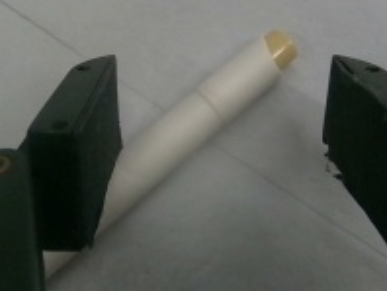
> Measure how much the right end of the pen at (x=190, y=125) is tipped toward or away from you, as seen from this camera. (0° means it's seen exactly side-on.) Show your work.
Ends: right (x=288, y=36); left (x=86, y=218)
Axis, left to right (right, down, forward): (0.74, -0.67, 0.04)
Result: 4 degrees away.
